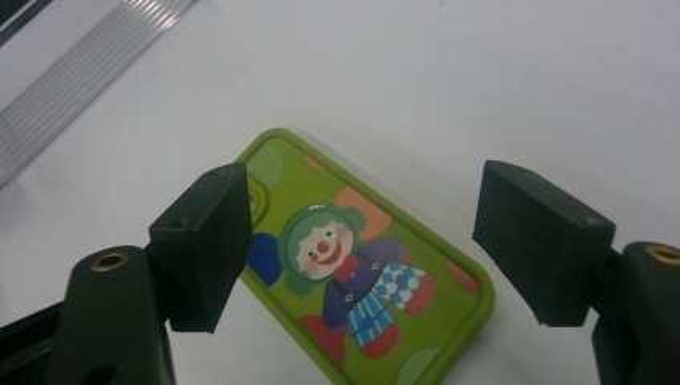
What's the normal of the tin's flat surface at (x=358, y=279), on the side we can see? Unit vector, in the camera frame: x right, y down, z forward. (-0.29, -0.40, -0.87)
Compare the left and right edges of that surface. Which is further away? left
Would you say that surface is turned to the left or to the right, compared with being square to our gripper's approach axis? left
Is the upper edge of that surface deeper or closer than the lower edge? deeper
